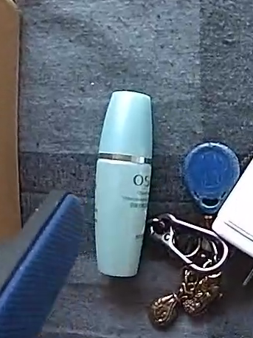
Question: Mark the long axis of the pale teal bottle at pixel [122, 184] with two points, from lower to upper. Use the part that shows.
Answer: [117, 276] and [129, 91]

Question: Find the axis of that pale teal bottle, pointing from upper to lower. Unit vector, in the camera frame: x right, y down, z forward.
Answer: x=-0.08, y=1.00, z=-0.03

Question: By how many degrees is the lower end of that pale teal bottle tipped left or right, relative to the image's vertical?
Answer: 4° left

